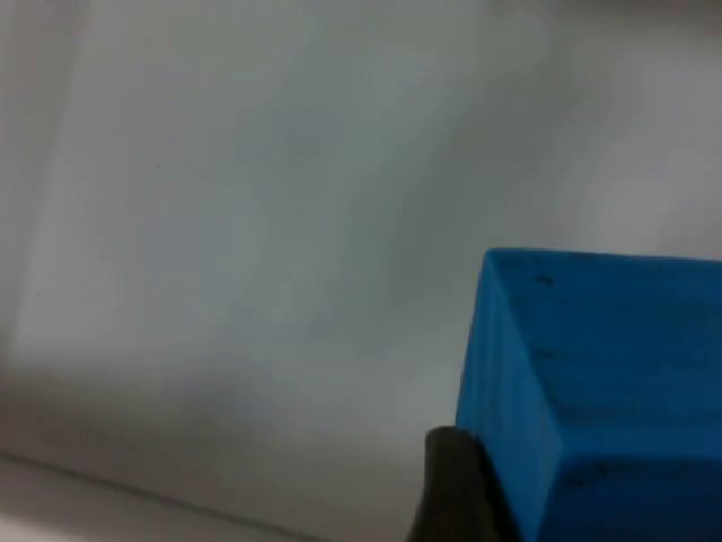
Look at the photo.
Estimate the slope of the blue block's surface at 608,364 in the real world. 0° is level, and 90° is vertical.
50°
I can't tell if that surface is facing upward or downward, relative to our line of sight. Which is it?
Up
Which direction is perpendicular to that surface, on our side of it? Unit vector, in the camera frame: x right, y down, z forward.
x=0.02, y=-0.88, z=-0.48
